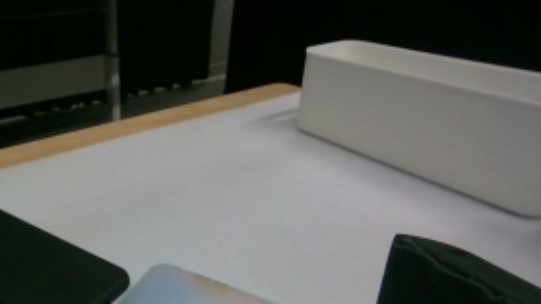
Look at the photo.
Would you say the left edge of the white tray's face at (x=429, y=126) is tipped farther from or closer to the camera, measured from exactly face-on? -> Farther
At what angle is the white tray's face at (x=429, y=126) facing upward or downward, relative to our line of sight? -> 15 degrees down
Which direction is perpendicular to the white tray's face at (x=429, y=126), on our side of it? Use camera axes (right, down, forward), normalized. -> x=-0.67, y=0.28, z=-0.69
